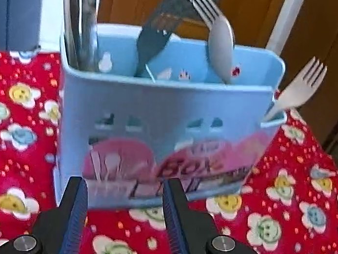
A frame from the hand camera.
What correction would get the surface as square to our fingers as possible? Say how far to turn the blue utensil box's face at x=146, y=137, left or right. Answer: Turn it 9 degrees left
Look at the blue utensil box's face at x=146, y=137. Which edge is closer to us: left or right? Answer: Left
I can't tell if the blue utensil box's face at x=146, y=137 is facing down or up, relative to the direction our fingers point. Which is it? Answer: Down
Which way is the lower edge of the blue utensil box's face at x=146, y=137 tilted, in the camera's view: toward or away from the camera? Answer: Away
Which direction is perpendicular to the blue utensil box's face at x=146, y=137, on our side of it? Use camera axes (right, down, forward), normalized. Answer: (0.25, 0.65, -0.72)
